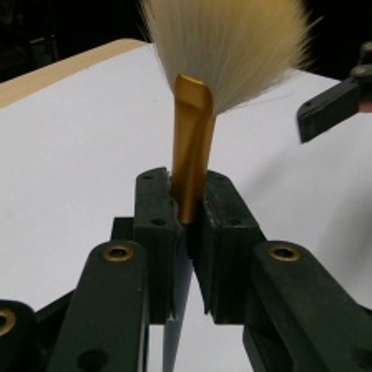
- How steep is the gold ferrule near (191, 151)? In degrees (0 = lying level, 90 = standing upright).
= 85 deg
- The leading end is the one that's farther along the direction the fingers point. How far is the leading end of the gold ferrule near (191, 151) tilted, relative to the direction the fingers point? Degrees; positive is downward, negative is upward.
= 72
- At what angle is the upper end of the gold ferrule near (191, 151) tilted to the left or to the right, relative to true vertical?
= 2 deg to the left
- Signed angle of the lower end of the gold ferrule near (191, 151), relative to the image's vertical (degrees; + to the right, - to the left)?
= -5
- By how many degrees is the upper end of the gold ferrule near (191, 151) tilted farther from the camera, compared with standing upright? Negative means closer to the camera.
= 5
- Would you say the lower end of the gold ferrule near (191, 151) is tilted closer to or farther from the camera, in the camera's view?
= farther from the camera
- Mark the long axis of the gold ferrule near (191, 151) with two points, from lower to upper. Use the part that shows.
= (185, 223) and (198, 75)
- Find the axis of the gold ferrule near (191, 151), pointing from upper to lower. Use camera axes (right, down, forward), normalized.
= x=-0.07, y=0.83, z=0.55
